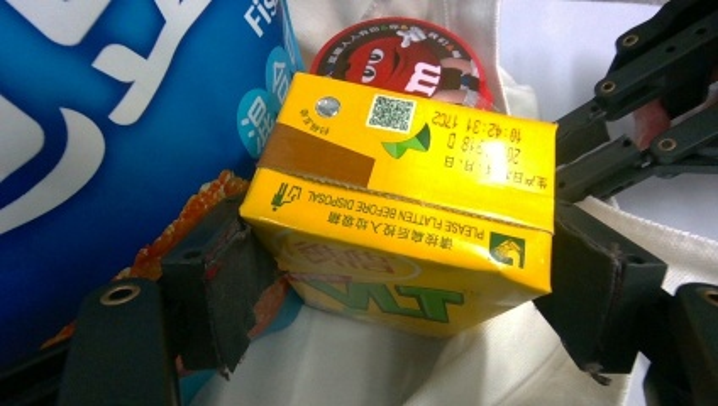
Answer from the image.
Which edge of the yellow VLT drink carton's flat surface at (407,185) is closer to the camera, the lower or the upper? lower
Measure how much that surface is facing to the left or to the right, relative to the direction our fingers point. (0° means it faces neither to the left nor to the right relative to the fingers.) left by 1 deg
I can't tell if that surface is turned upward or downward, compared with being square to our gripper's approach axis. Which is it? up
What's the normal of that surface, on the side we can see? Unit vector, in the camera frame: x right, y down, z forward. x=-0.01, y=-0.38, z=-0.93
